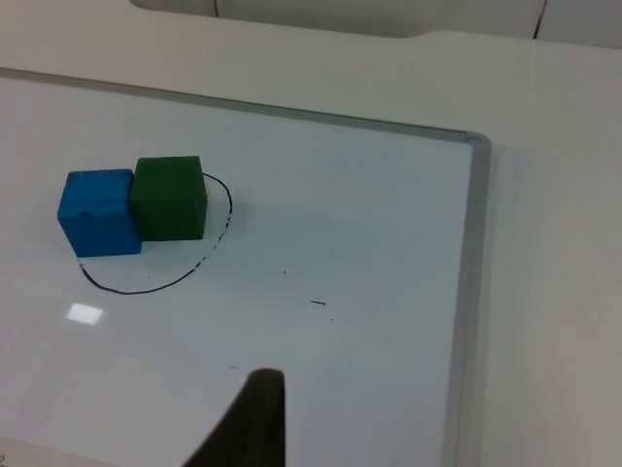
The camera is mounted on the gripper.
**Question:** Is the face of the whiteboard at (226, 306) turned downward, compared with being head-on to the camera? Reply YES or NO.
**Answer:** NO

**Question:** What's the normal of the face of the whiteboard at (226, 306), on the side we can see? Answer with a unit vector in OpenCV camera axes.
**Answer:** [-0.01, -0.67, -0.74]

